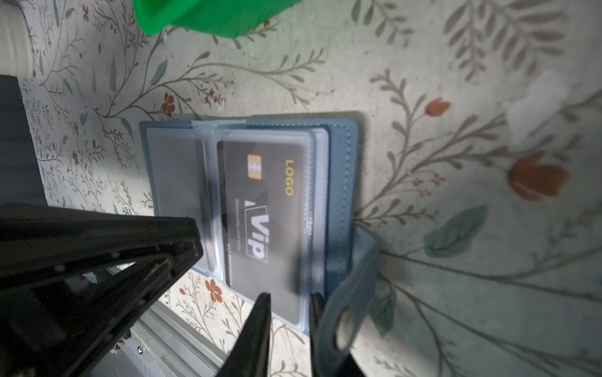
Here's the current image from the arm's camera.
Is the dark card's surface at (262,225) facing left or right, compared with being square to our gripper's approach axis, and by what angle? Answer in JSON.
{"direction": "left", "degrees": 34}

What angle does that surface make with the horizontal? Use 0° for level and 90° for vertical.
0 deg

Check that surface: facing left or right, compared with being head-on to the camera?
left

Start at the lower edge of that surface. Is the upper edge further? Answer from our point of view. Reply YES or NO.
NO

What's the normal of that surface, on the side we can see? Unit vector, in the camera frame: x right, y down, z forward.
(-0.49, 0.20, -0.85)

